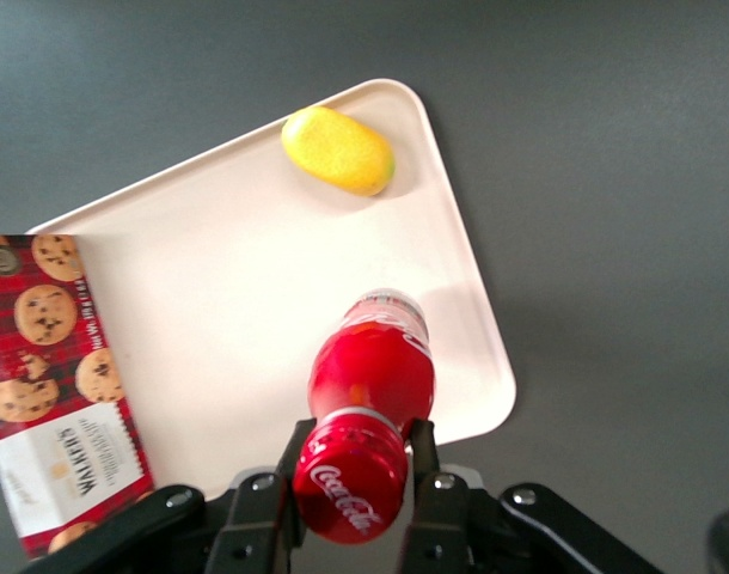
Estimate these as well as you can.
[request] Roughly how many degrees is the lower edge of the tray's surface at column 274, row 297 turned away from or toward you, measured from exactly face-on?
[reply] 5° away from me
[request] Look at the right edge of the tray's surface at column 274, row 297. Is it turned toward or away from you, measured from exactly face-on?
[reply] toward me
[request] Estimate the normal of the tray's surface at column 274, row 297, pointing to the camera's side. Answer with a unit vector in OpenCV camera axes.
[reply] (-0.23, 0.07, -0.97)
